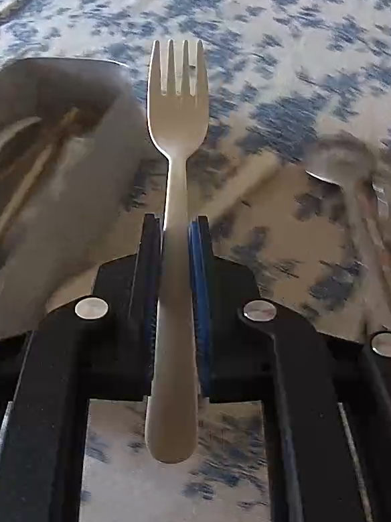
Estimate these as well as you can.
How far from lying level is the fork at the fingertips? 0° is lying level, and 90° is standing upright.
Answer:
5 degrees
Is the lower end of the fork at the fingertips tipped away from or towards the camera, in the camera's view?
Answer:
Towards
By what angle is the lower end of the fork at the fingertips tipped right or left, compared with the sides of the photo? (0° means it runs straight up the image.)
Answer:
Left by 1 degree
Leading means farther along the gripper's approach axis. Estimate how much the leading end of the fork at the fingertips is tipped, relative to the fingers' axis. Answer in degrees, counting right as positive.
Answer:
1
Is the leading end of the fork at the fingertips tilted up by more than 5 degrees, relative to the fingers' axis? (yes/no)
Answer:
Yes
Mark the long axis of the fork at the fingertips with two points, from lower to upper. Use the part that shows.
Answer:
x=172, y=462 and x=180, y=39
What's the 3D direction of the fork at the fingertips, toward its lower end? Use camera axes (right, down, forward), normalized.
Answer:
(0.02, 0.85, -0.53)
